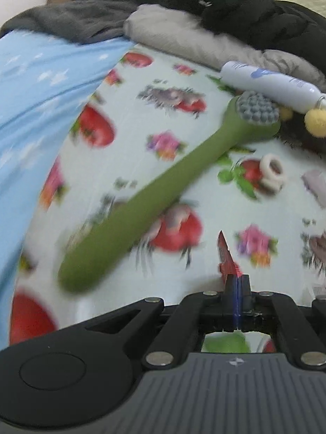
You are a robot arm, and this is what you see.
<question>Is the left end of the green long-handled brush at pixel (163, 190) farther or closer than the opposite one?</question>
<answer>closer</answer>
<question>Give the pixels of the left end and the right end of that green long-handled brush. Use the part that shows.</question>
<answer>(65, 290) and (271, 100)</answer>
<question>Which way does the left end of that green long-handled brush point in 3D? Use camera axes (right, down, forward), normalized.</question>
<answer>(-0.59, 0.60, -0.54)</answer>
